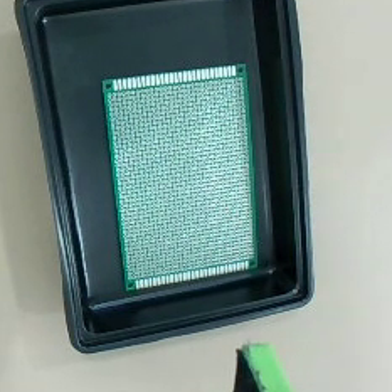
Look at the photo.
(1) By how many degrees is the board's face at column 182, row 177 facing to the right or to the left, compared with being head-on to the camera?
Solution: 16 degrees to the right.
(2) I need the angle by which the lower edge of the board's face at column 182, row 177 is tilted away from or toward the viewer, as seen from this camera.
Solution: 14 degrees away from the viewer.
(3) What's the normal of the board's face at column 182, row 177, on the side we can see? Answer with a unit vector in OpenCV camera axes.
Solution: [0.29, 0.25, -0.92]
